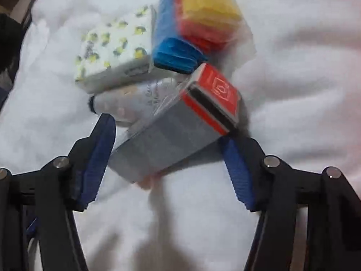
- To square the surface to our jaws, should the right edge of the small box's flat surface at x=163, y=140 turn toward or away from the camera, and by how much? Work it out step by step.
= Normal (right, down, forward): x=-0.26, y=0.64, z=-0.72
Line between the fingertips: x=1.00, y=-0.01, z=0.07
Result: turn it 19 degrees away from the camera
